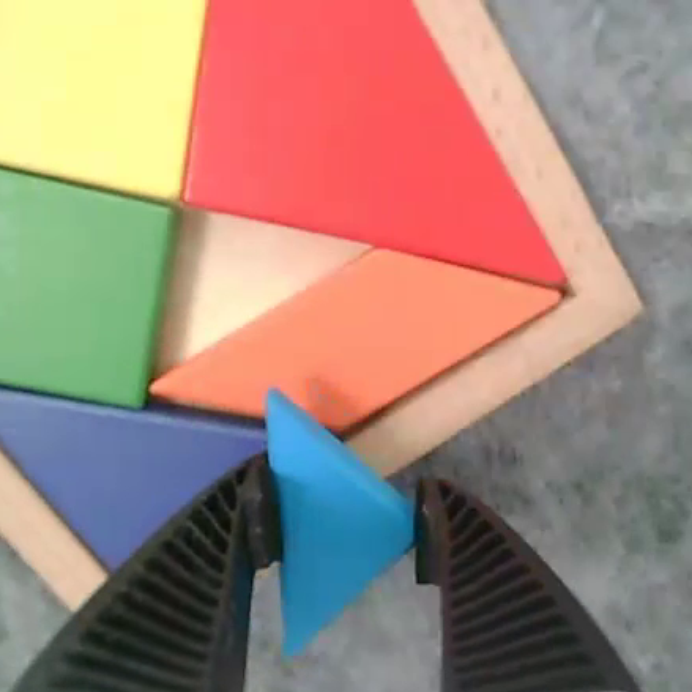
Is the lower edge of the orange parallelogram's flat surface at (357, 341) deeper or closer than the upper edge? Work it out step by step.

Normal (right, down, forward): x=0.01, y=0.20, z=-0.98
Result: deeper

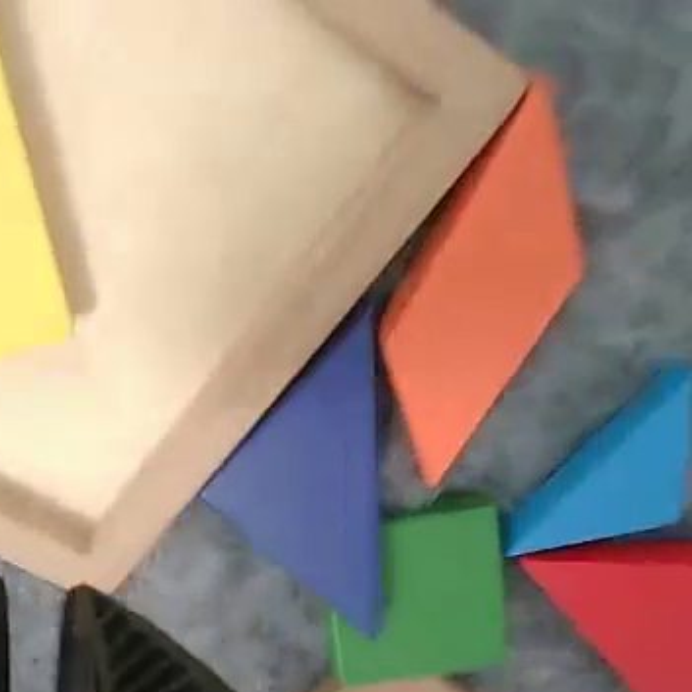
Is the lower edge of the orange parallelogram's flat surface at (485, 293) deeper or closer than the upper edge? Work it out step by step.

Normal (right, down, forward): x=0.23, y=0.41, z=-0.88
Result: deeper

